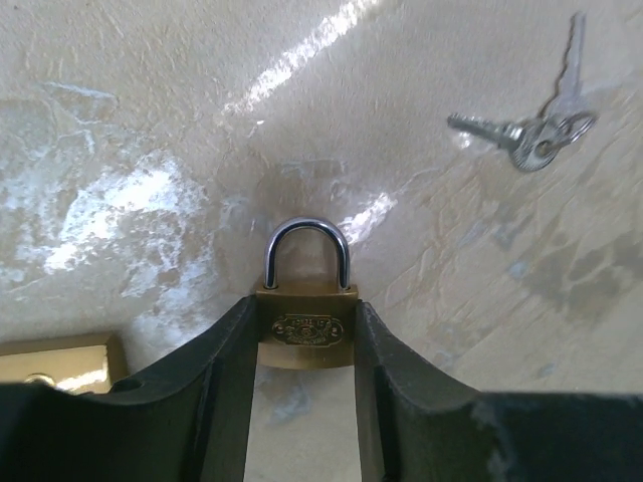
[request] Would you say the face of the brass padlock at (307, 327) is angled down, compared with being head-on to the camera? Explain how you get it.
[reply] Normal (right, down, forward): x=-0.01, y=0.19, z=-0.98
Result: yes
